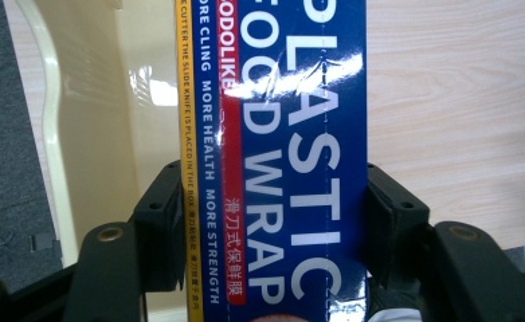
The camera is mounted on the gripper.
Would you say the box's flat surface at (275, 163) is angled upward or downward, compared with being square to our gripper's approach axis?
upward

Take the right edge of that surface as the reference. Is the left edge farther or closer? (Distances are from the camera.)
closer

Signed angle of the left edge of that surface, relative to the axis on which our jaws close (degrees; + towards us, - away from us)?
3

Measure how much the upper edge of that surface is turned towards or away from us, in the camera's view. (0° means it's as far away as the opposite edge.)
towards us by 4 degrees

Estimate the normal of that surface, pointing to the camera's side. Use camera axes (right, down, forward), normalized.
x=0.13, y=0.06, z=-0.99

